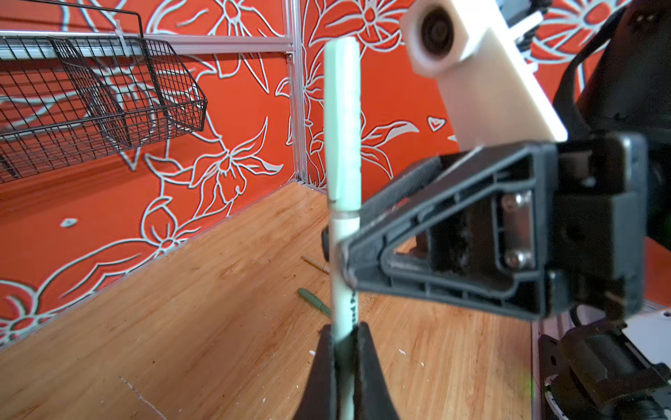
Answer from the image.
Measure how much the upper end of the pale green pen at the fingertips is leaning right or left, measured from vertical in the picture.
0 deg
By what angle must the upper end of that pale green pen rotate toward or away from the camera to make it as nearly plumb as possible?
Turn it 24 deg toward the camera
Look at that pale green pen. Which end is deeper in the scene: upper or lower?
The lower end
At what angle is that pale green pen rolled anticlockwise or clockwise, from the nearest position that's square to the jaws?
0 deg
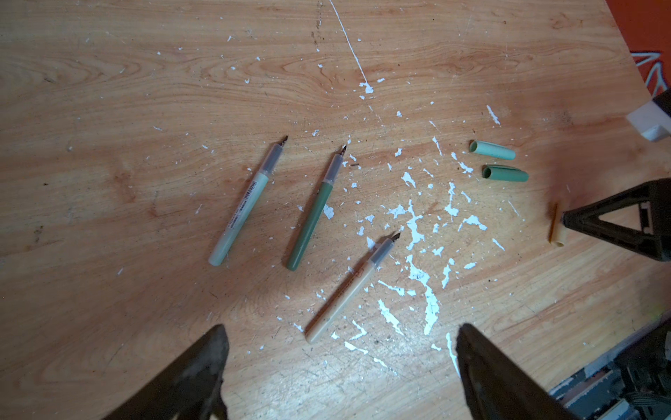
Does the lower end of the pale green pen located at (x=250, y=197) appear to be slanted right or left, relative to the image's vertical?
Left
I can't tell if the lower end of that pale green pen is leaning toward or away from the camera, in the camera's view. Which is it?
Toward the camera
